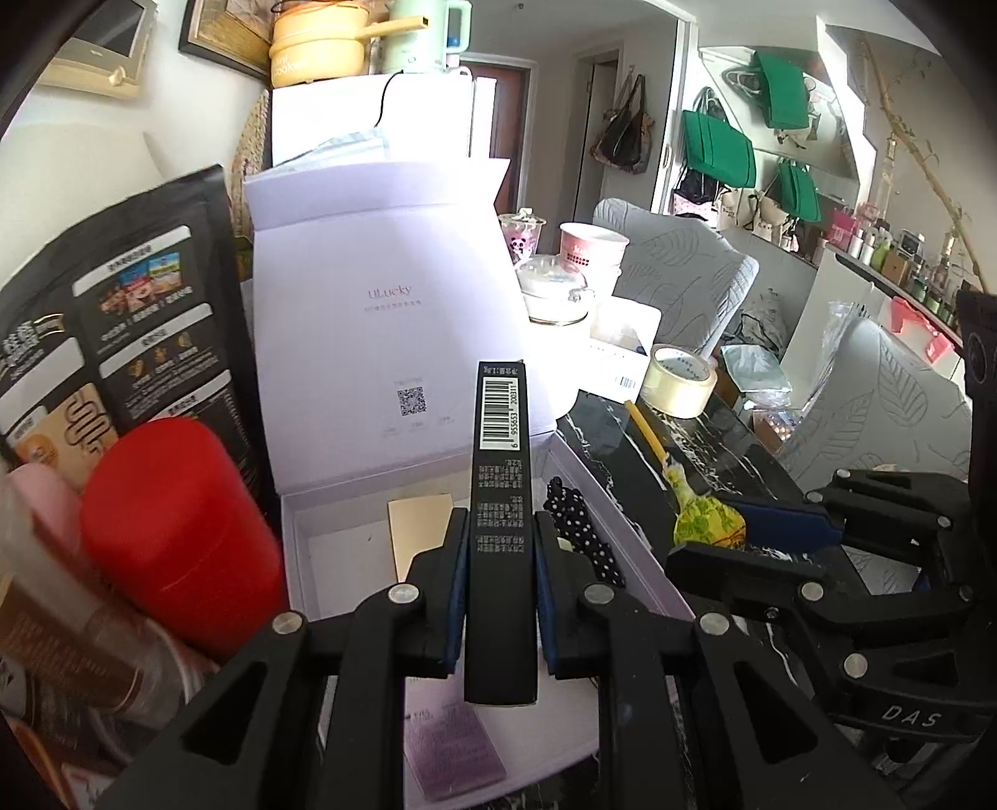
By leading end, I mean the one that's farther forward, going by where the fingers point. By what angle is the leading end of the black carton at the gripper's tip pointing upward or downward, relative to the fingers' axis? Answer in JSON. {"direction": "up", "degrees": 36}
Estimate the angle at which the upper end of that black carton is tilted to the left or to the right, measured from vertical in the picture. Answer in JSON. {"direction": "left", "degrees": 1}
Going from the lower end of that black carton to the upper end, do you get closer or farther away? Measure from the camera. Farther away.
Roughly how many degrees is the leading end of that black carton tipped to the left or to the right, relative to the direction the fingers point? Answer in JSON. {"direction": "none", "degrees": 0}
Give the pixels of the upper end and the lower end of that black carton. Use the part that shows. column 500, row 361 and column 504, row 706
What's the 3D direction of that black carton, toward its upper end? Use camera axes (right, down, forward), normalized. x=-0.01, y=-0.75, z=0.66
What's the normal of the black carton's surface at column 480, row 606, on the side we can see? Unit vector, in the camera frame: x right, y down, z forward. x=0.02, y=-0.66, z=-0.76
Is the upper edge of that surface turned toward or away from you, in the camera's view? Away.
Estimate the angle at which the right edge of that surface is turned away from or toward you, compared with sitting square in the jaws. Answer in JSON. {"direction": "none", "degrees": 0}
